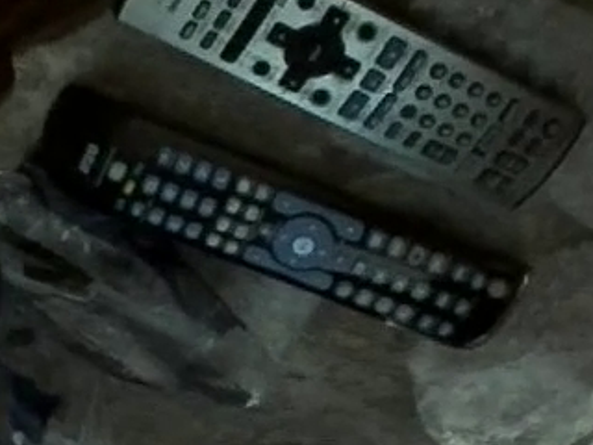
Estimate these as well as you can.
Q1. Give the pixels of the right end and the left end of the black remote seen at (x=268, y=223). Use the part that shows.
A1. (x=504, y=322) and (x=43, y=129)

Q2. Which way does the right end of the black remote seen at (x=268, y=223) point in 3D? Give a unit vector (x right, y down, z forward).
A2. [0.87, 0.37, 0.33]

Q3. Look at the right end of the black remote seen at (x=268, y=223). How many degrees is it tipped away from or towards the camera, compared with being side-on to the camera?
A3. 19 degrees away from the camera

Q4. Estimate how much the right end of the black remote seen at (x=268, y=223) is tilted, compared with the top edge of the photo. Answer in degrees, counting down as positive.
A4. 23

